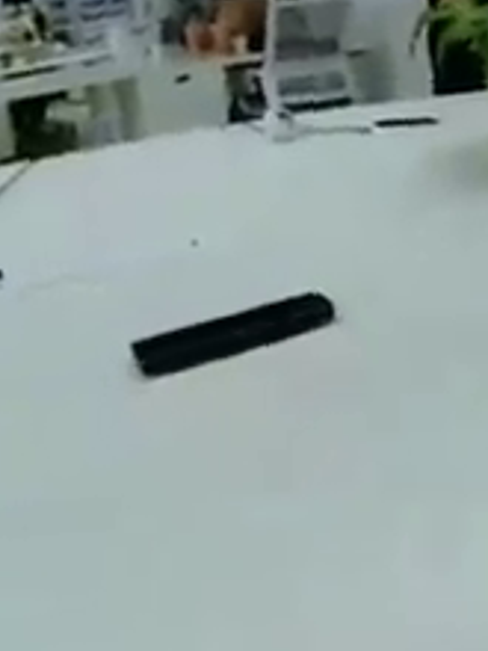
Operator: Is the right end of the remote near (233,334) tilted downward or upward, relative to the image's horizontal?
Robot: upward
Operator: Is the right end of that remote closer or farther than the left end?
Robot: farther
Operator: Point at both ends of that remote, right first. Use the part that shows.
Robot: (333,305) and (133,361)
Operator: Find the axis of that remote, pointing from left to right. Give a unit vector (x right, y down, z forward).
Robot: x=0.93, y=-0.26, z=0.28
